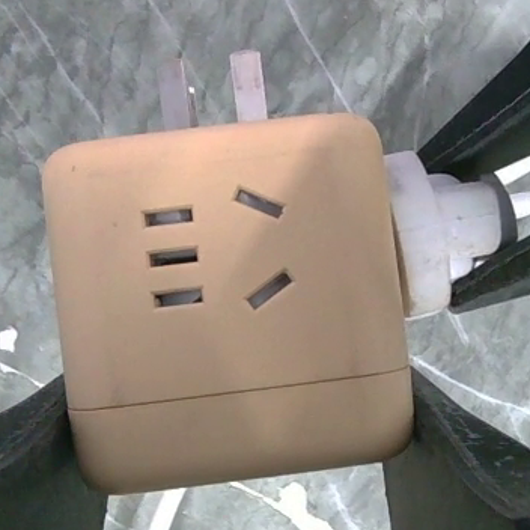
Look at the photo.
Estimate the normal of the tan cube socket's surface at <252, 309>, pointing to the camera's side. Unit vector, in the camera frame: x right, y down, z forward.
[0.03, -0.03, -1.00]
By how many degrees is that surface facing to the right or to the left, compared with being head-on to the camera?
0°
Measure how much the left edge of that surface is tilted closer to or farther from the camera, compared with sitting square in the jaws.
3° closer
